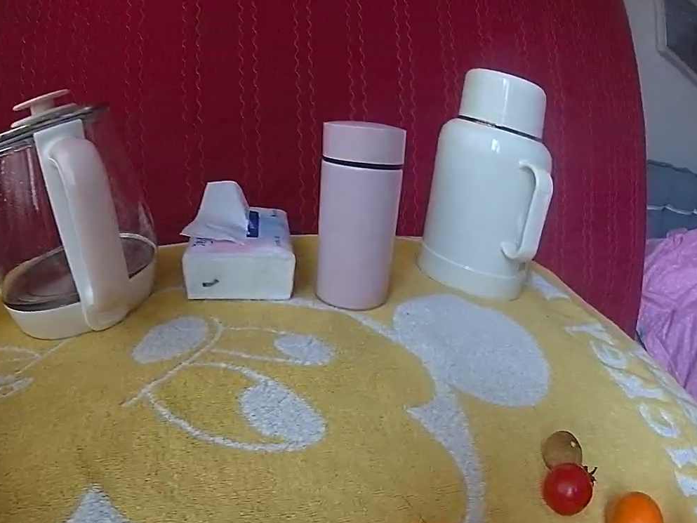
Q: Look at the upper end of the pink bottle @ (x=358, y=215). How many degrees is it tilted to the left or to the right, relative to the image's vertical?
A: 4° right
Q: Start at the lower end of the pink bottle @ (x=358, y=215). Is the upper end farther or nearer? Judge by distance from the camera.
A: Nearer
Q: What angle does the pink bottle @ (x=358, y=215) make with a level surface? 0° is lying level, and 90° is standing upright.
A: 88°
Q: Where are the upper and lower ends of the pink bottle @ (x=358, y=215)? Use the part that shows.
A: (x=363, y=122) and (x=350, y=309)
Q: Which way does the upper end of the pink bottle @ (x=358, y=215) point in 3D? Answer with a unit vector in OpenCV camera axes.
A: [0.08, -0.92, -0.38]
